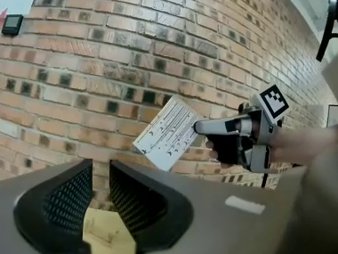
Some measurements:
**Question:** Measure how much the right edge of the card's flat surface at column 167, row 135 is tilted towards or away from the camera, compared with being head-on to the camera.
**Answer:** away by 6 deg

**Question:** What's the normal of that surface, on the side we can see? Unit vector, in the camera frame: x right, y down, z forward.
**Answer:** (0.11, -0.05, -0.99)

